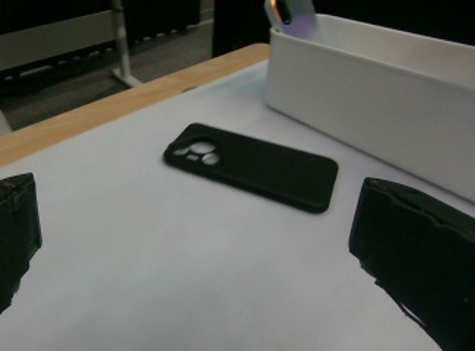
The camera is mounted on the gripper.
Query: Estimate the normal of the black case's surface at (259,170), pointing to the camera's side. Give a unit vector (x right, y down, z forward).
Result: [0.12, -0.74, -0.66]
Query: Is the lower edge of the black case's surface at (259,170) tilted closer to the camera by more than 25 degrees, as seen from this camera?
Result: Yep.
